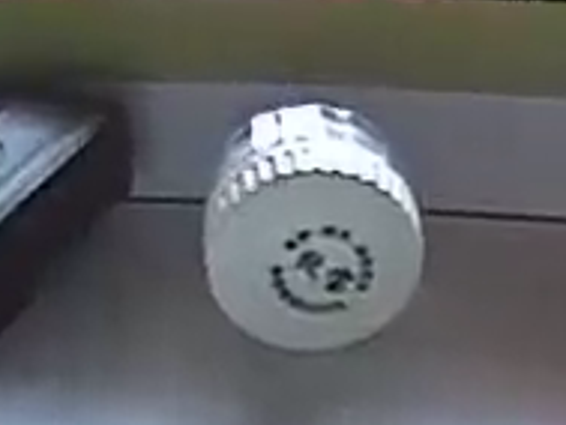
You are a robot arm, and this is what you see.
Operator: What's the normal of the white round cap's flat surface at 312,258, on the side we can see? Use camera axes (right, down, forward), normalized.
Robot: (0.06, 0.45, -0.89)
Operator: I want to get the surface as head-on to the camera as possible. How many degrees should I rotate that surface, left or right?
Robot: turn it left by 5 degrees
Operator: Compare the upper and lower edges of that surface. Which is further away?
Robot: lower
